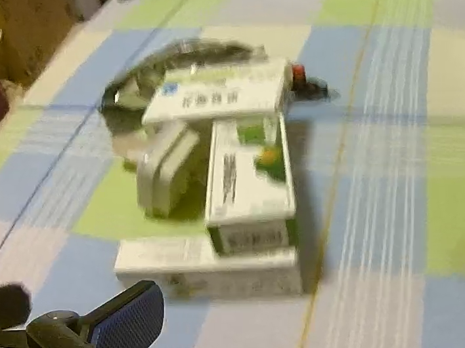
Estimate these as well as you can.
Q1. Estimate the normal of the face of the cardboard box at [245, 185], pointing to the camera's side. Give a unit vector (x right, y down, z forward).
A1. (-0.15, -0.73, -0.67)

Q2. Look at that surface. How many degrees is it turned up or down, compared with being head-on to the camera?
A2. 46° up

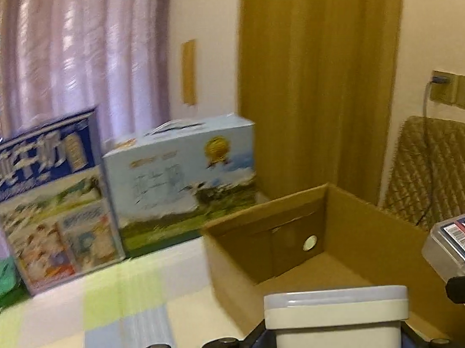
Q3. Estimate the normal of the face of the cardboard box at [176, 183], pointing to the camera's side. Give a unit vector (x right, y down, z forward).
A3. (0.41, 0.26, -0.88)

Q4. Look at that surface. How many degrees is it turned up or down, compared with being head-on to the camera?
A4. 17° down

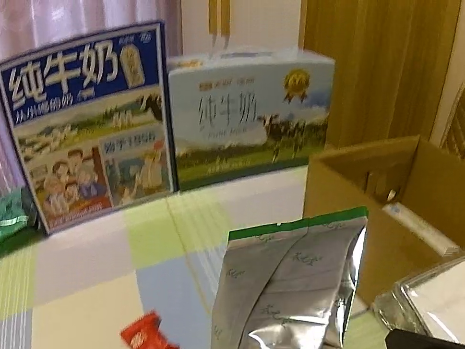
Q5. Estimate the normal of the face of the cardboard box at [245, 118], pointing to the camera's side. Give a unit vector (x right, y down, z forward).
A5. (0.37, 0.43, -0.82)

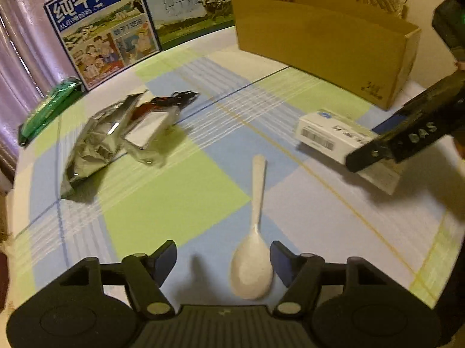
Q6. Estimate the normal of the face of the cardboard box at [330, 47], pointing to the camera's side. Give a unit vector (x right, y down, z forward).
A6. (-0.70, 0.64, -0.31)

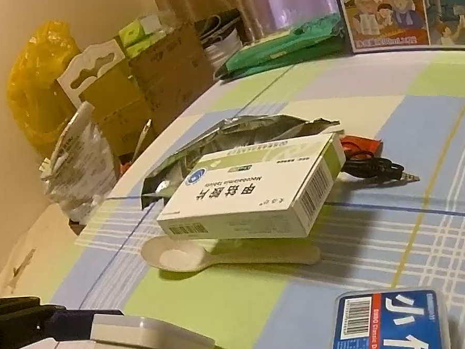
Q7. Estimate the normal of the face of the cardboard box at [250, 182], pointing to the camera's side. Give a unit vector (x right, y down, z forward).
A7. (-0.50, -0.73, -0.47)

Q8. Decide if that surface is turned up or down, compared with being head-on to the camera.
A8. Up

